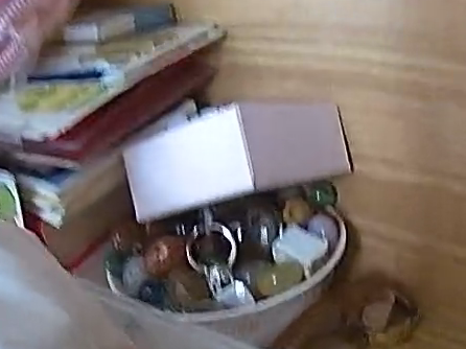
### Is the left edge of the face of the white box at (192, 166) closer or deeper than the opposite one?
deeper

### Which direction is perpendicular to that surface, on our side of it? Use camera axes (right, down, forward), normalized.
x=-0.64, y=0.20, z=-0.74

